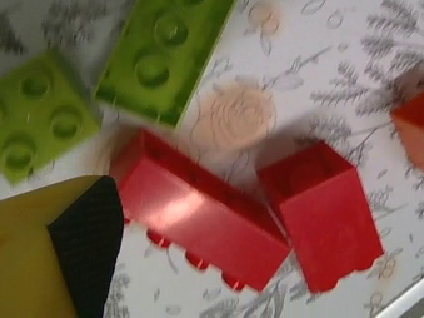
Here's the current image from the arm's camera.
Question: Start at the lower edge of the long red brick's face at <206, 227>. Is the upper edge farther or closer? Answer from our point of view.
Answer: closer

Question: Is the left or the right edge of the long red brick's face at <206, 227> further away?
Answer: the right edge

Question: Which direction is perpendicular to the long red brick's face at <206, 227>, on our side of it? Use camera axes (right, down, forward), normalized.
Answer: (0.15, 0.32, -0.93)

